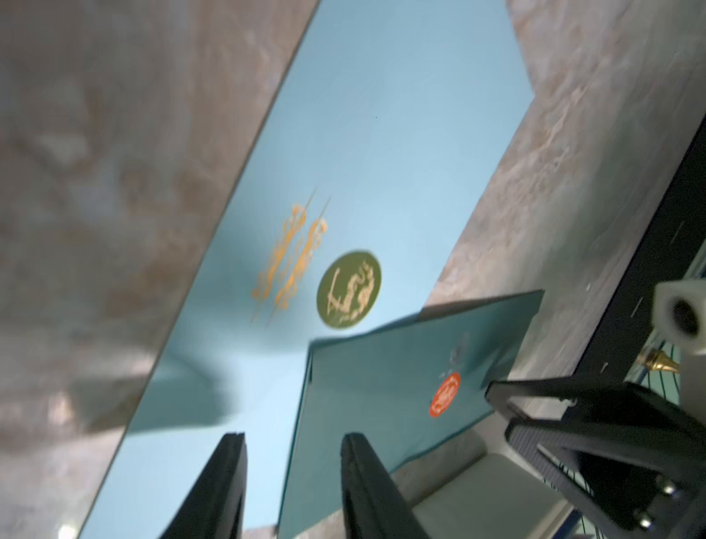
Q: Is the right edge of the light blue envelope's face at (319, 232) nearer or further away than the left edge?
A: Further away.
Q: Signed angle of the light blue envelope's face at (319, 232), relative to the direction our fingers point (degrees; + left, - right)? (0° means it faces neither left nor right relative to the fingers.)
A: -30
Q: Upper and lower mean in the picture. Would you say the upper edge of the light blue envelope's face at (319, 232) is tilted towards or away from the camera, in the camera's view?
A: Towards.
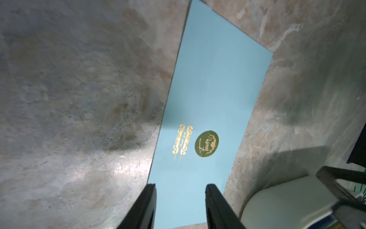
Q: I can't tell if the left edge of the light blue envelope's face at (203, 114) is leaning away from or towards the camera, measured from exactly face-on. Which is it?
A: Towards.
